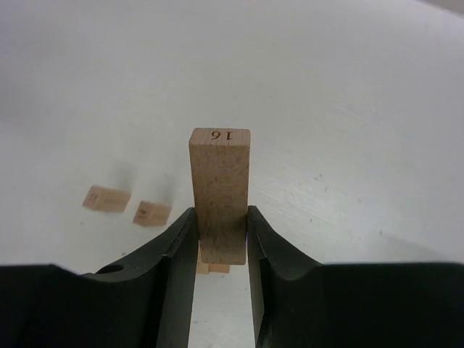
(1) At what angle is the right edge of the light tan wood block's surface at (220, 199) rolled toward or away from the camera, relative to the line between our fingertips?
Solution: 3 degrees toward.
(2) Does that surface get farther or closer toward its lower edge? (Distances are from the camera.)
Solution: Farther.
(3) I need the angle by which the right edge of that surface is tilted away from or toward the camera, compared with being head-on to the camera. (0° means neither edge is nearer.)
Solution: 7 degrees toward.
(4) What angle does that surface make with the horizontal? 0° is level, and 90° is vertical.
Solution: 43 degrees.
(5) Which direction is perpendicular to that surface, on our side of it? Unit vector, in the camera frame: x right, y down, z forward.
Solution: (-0.06, 0.57, -0.82)
